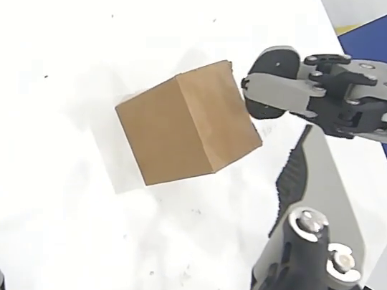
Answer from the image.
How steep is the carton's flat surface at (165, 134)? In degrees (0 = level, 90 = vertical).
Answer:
87°
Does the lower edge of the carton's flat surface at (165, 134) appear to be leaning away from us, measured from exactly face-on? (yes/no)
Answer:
yes
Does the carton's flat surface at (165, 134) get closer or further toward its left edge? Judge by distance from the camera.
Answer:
further
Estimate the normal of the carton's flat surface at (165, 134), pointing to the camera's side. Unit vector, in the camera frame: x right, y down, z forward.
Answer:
(-0.55, 0.33, -0.77)
